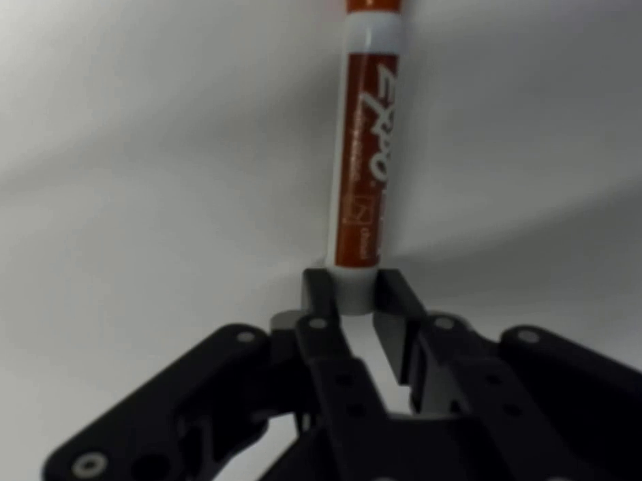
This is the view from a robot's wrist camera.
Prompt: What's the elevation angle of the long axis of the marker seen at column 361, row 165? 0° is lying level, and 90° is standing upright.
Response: 6°

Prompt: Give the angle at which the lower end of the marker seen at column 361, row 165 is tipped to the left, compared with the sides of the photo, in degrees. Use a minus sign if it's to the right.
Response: 5

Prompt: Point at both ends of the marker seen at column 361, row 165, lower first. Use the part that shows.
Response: column 348, row 314 and column 376, row 0

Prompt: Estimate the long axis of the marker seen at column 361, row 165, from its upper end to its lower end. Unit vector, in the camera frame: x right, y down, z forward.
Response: x=-0.07, y=0.97, z=0.22

